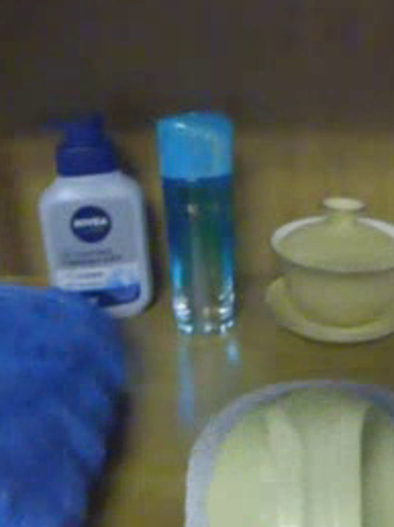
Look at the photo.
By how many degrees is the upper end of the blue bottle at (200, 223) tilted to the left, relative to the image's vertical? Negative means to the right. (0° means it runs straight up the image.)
3
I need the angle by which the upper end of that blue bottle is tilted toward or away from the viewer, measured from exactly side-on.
27° toward
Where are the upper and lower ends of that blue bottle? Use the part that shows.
(195, 112) and (207, 335)
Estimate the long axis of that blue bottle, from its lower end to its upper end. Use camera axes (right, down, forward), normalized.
(-0.06, -0.86, -0.50)
